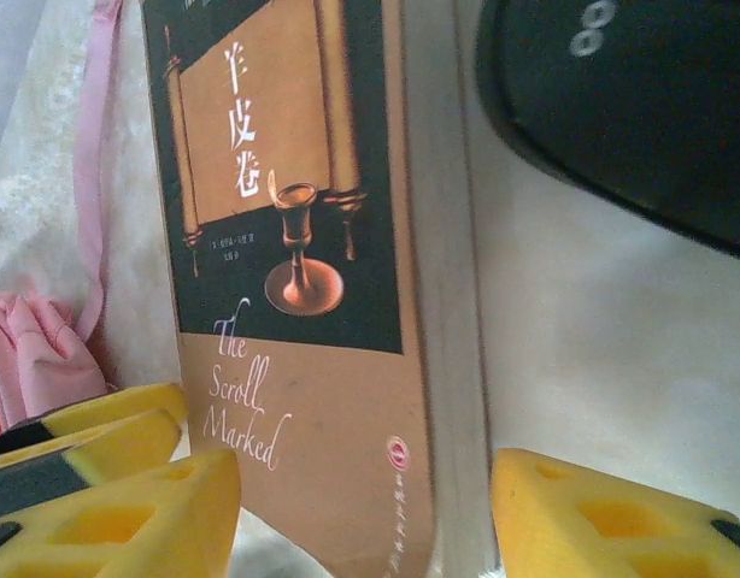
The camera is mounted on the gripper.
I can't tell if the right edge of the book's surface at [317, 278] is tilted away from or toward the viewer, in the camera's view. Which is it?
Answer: toward
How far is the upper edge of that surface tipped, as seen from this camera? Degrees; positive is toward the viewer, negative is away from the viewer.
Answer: 6
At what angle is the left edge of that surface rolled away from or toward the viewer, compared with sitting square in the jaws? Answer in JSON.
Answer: {"direction": "away", "degrees": 46}
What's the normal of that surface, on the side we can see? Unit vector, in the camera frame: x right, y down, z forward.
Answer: (-0.71, 0.08, -0.70)
